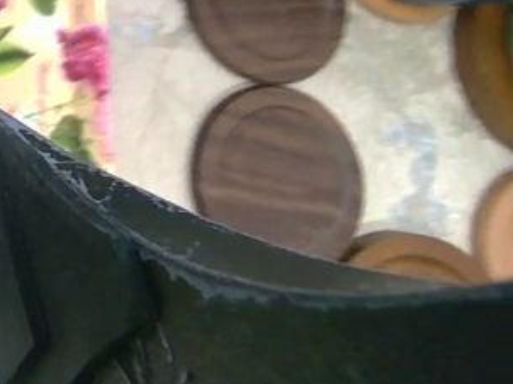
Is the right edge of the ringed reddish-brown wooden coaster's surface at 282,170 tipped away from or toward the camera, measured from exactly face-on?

Away

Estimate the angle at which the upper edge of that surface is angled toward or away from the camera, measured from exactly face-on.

Toward by 1 degree

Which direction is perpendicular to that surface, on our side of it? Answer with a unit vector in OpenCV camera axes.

x=0.65, y=0.03, z=-0.76

